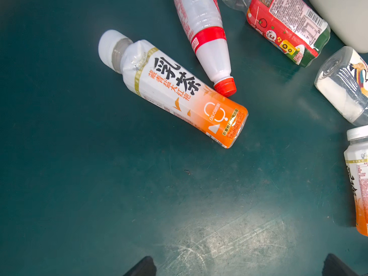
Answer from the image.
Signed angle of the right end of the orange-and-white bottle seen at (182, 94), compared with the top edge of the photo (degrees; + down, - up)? 33
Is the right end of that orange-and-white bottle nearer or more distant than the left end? nearer
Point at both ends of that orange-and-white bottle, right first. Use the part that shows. (240, 132) and (100, 39)
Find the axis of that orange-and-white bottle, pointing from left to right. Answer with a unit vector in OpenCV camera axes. x=0.85, y=0.50, z=-0.14
